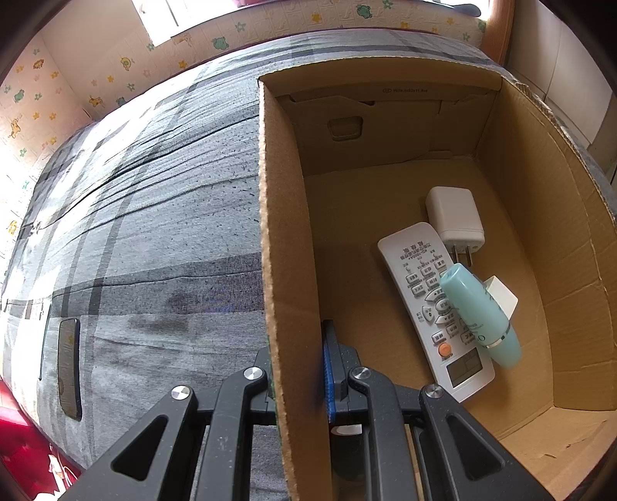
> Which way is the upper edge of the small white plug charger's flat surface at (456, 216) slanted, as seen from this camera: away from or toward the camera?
away from the camera
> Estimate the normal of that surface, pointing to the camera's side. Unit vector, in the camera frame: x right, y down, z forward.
(-0.20, -0.42, -0.89)
